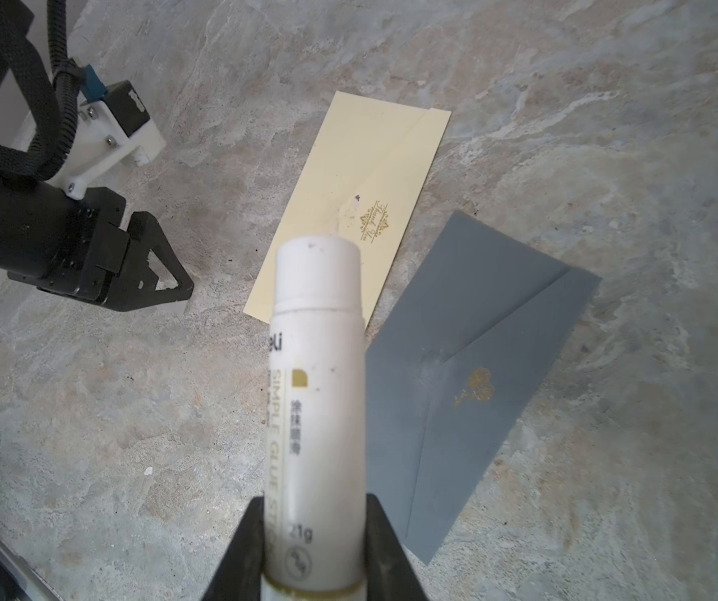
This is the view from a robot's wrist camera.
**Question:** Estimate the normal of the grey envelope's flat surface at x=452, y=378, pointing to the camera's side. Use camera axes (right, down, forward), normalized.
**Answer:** [-0.13, -0.29, -0.95]

